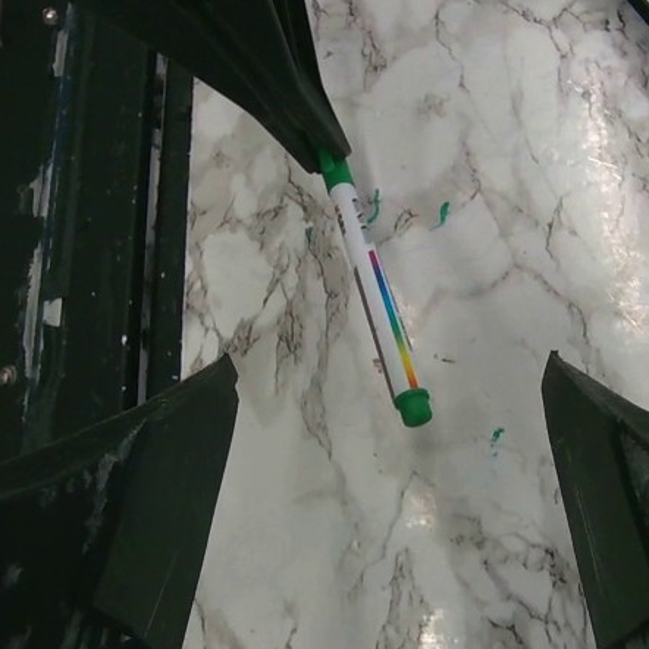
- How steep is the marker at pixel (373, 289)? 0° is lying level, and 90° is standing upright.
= 16°
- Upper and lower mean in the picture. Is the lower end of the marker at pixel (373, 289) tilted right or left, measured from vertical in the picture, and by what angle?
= 18° right
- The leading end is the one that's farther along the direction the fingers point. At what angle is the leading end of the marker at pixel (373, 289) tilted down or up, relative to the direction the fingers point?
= 4° up
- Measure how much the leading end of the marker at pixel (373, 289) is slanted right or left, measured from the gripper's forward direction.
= 16° left
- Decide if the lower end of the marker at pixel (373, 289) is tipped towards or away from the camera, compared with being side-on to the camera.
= towards the camera
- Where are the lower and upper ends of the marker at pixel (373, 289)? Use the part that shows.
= (418, 426) and (327, 149)
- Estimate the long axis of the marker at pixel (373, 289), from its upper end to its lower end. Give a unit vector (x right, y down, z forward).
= (0.20, 0.79, -0.57)
